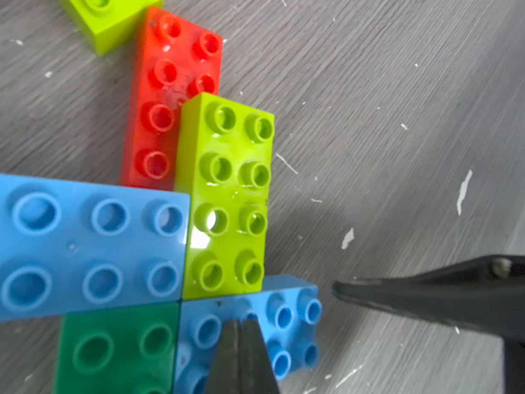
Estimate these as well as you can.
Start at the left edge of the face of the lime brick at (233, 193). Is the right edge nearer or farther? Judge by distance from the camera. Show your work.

Normal (right, down, forward): (0.58, 0.00, -0.82)
Result: Farther

